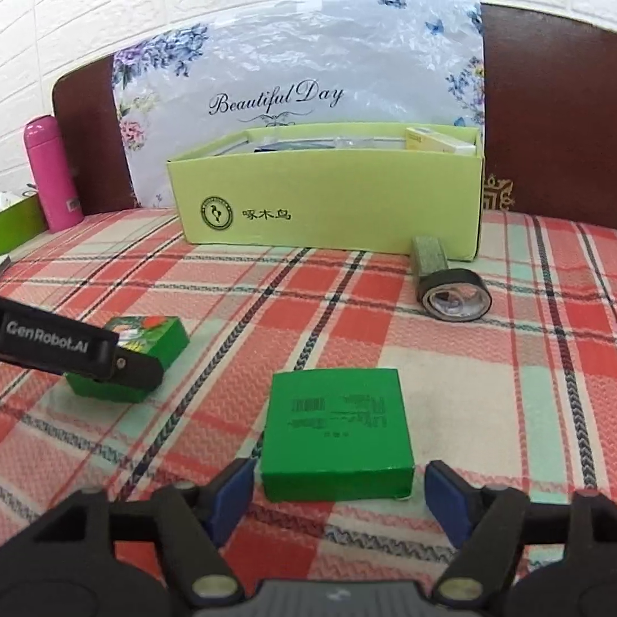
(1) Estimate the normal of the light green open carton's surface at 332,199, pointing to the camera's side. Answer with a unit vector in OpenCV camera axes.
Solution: (-0.34, 0.55, -0.76)
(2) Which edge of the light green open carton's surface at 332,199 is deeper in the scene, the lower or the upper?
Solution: Lower
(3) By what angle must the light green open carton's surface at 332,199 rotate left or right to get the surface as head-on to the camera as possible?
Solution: Turn it 19° right
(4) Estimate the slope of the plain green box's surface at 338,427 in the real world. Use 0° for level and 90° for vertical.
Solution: 1°
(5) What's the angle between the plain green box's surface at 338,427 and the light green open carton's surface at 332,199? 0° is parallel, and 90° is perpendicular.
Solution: 87°
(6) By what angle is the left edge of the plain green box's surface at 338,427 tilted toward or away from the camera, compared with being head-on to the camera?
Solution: 3° away
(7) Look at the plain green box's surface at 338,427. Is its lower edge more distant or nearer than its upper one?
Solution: Nearer
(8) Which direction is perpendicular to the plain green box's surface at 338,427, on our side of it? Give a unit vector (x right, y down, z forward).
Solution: (-0.08, -0.85, -0.51)
